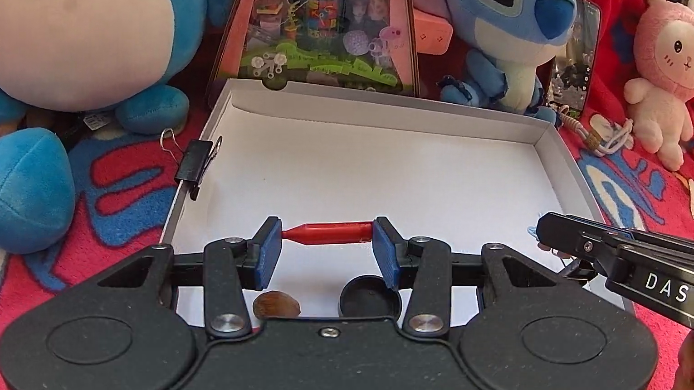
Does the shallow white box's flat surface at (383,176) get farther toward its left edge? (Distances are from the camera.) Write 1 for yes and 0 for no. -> 0
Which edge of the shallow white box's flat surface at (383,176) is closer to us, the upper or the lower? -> Lower
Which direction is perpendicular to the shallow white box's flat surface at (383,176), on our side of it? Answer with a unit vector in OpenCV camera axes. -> (0.17, -0.58, -0.79)
